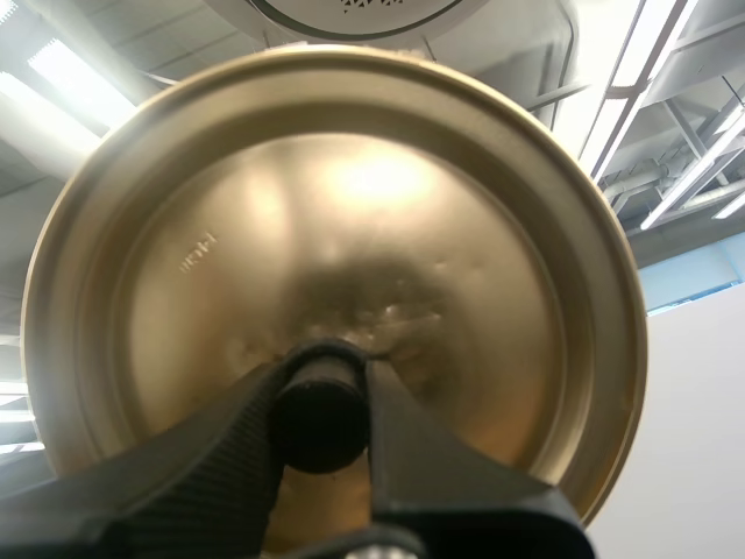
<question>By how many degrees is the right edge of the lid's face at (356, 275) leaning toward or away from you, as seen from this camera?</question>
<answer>Toward me by 4 degrees.</answer>
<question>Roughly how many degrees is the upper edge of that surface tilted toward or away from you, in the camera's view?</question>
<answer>Toward me by 7 degrees.</answer>
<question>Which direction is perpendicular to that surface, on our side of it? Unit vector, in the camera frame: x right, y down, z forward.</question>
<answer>(-0.04, 0.14, -0.99)</answer>
